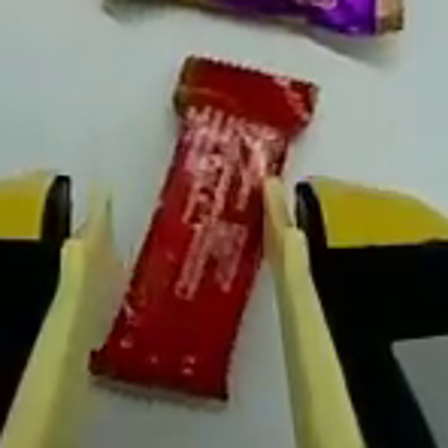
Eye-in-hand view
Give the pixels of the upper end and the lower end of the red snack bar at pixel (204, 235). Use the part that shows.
(245, 70) and (158, 396)
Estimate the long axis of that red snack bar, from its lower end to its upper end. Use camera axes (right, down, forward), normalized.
x=0.23, y=-0.96, z=0.13
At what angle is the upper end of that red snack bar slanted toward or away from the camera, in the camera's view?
away by 7°
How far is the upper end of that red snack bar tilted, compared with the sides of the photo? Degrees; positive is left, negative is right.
-15
